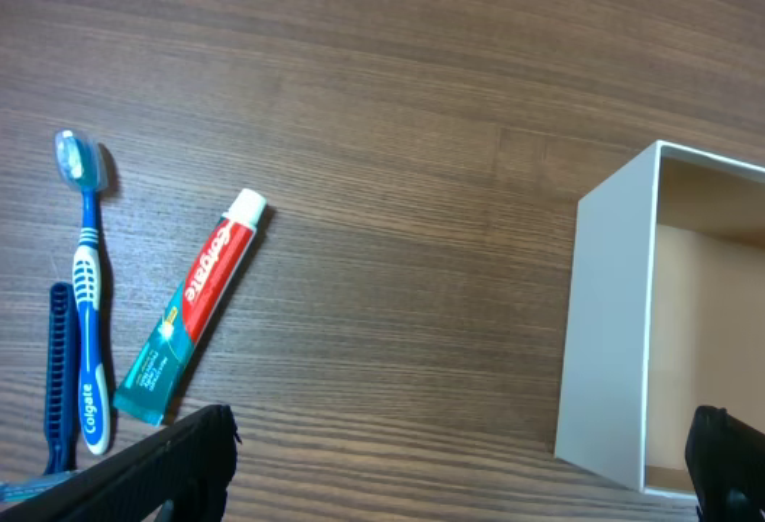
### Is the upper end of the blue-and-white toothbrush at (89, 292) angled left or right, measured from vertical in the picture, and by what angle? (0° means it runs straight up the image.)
1 deg left.

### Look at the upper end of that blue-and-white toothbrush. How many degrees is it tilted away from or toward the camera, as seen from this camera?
13 deg away from the camera.

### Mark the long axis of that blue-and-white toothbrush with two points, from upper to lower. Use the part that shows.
(85, 131) and (93, 456)

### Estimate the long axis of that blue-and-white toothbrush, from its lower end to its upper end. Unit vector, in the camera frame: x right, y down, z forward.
(-0.14, -0.96, 0.22)

